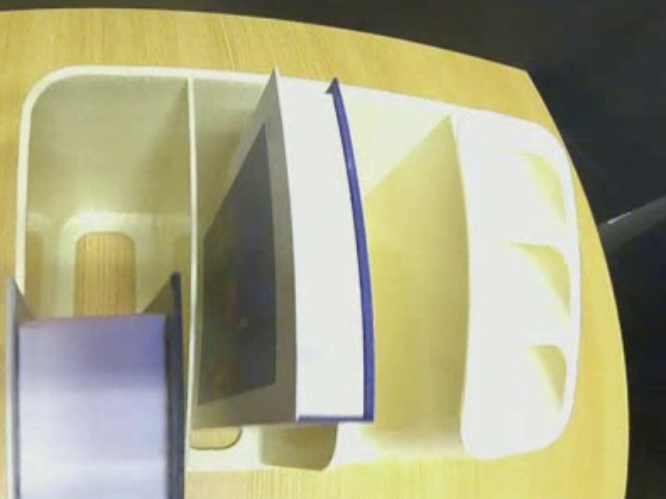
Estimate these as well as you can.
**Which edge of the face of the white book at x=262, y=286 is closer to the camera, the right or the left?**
The right edge.

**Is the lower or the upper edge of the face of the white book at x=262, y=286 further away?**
The upper edge.

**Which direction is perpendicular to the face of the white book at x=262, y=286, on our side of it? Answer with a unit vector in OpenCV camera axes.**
(-0.90, -0.10, -0.42)

